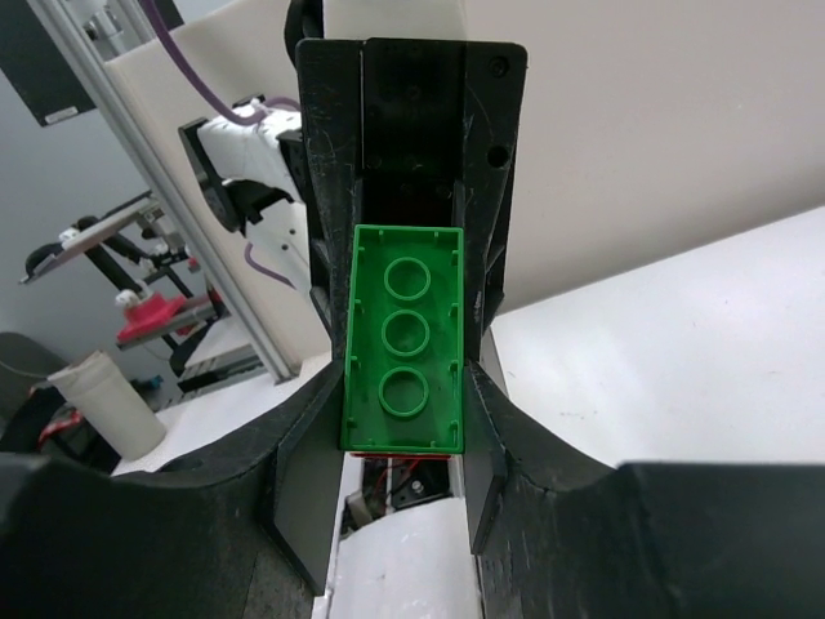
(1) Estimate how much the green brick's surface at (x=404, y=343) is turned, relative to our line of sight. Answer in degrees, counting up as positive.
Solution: 15
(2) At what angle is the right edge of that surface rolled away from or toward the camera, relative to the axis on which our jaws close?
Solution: Away from the camera by 3°
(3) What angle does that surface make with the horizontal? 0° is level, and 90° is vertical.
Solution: 48°
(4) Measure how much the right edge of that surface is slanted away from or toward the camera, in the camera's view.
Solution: Away from the camera by 1°
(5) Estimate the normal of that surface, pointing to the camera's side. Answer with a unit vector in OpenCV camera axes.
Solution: x=0.02, y=-0.33, z=-0.94
